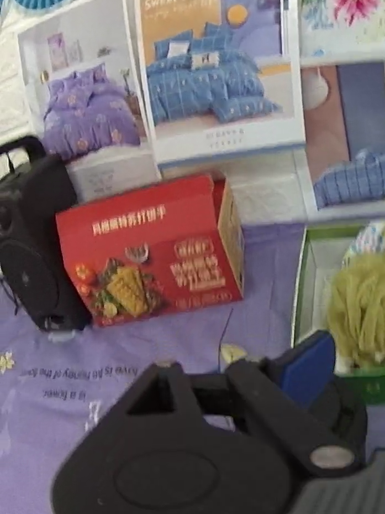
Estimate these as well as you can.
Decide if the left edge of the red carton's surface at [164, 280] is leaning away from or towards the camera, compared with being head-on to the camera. Away
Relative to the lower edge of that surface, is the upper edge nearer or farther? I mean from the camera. Nearer
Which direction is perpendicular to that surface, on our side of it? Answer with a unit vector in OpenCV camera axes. x=-0.15, y=0.57, z=-0.81
